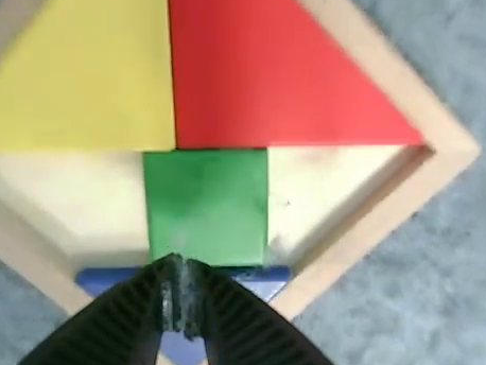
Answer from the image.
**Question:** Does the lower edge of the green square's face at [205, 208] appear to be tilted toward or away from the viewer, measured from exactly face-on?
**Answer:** away

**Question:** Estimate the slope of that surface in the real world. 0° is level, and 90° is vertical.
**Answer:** 1°

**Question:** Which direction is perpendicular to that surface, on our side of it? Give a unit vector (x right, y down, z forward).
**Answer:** [0.02, 0.28, -0.96]

